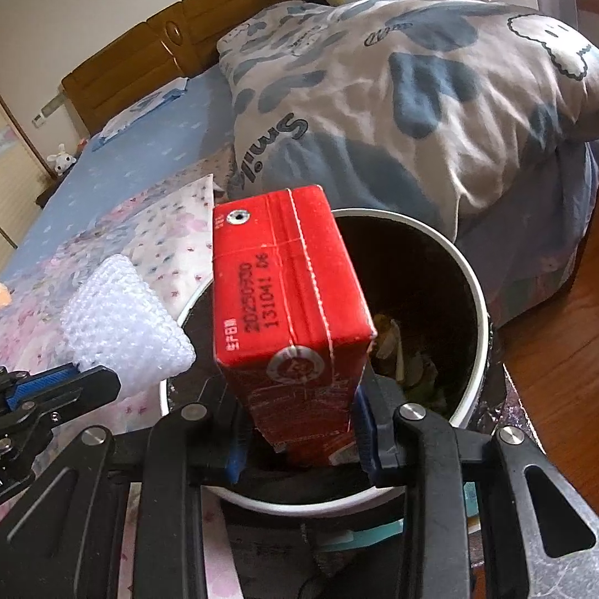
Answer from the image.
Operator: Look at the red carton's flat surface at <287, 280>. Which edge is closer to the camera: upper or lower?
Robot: The lower edge.
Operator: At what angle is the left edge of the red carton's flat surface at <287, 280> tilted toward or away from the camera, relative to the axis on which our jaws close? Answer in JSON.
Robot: {"direction": "away", "degrees": 1}
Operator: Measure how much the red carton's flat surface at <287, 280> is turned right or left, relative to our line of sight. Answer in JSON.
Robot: {"direction": "left", "degrees": 3}
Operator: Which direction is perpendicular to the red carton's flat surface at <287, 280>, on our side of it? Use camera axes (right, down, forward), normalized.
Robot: [-0.01, -0.57, -0.82]
